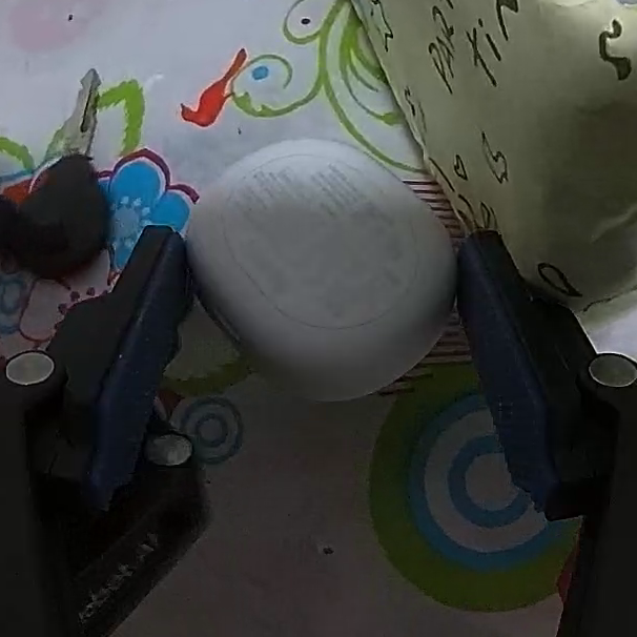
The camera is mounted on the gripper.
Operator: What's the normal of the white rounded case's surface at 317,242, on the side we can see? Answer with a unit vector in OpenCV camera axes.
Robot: (-0.04, -0.32, -0.95)
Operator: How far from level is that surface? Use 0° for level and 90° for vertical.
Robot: 7°
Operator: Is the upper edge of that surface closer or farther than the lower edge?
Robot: Farther
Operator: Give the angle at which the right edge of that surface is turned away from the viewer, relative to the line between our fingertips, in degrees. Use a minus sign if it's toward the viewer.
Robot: -2
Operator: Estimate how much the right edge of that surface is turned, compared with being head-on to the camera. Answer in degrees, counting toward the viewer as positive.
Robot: 3
